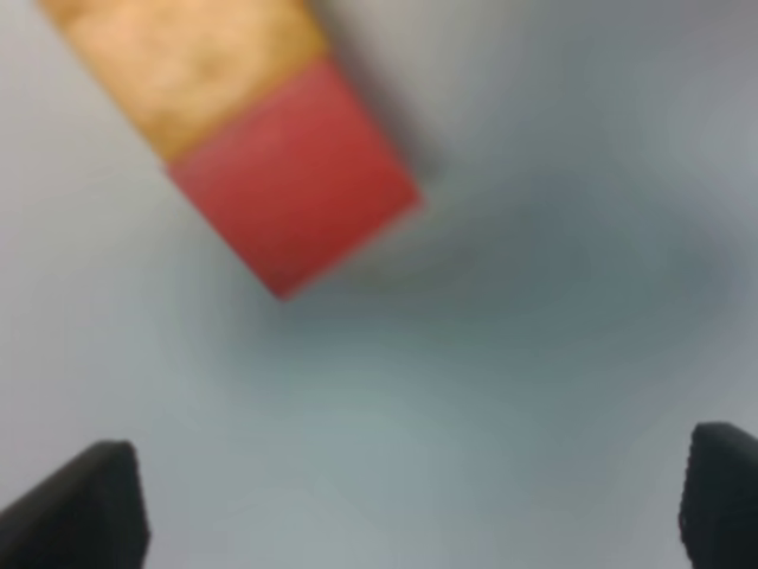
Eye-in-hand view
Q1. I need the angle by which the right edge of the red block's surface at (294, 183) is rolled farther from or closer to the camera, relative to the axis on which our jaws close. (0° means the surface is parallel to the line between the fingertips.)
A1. Farther by 3 degrees.

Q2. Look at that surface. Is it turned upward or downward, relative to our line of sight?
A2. Down.

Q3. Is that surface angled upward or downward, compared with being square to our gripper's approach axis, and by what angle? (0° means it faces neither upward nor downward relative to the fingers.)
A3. 0 degrees.

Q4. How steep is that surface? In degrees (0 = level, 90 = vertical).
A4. 3 degrees.

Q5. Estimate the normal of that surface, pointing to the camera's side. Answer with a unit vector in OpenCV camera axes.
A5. (0.08, 0.39, -0.92)

